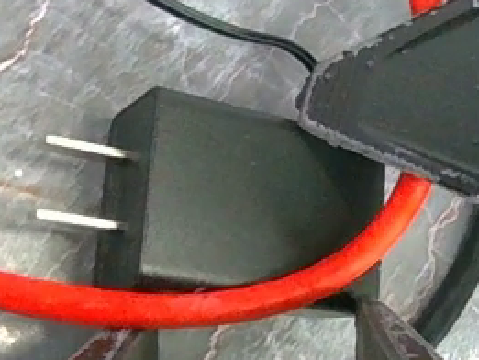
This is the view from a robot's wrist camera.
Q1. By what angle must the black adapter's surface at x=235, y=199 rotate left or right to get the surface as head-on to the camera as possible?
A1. Turn it 23 degrees left.

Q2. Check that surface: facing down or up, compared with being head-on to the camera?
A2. Up.

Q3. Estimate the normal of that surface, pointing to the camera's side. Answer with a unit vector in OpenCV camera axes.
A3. x=0.38, y=-0.19, z=-0.90

